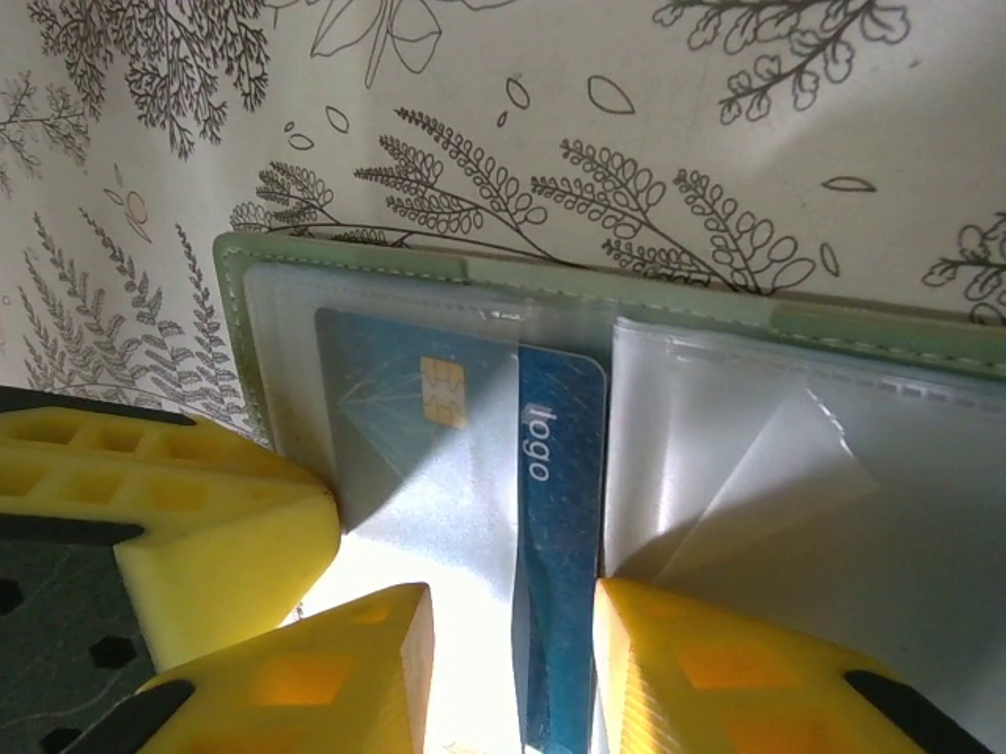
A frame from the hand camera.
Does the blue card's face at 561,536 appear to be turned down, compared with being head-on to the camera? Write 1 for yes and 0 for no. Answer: 1
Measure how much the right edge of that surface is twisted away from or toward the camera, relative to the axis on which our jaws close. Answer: 31° toward
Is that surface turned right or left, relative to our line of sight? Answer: left
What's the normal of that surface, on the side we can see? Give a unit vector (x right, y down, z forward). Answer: x=-0.51, y=0.32, z=-0.80
